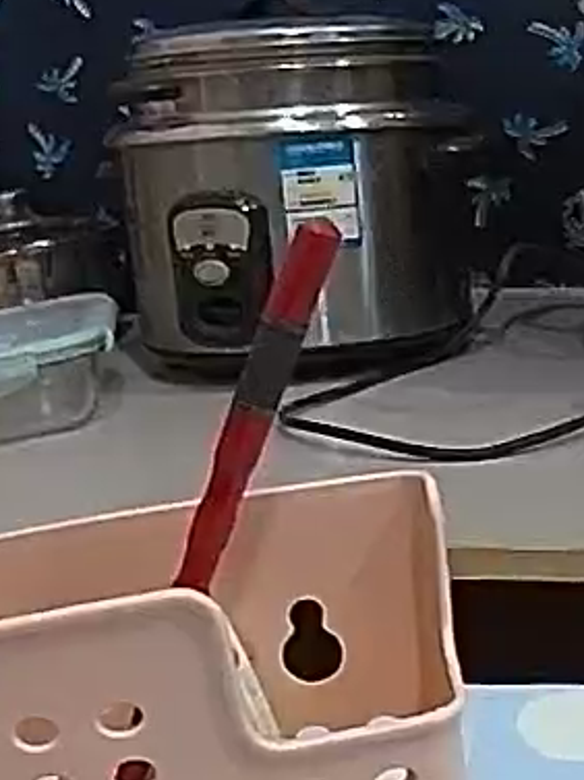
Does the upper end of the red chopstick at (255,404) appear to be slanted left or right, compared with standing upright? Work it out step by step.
Ends: upper (323,219); lower (191,591)
Axis, lower to upper (right, down, forward): x=0.32, y=-0.92, z=-0.24
Up: x=-0.13, y=-0.97, z=-0.22
Result: right
